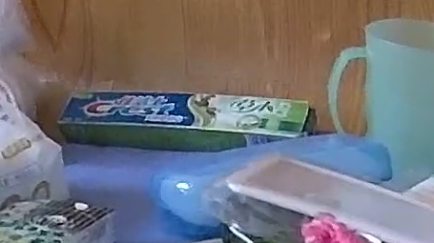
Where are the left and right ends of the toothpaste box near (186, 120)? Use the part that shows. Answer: (58, 121) and (313, 125)
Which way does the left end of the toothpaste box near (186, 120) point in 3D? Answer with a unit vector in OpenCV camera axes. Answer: x=-0.95, y=-0.01, z=0.30
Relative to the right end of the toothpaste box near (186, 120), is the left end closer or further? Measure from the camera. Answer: Further.
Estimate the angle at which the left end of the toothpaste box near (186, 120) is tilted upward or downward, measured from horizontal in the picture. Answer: Upward by 1°.
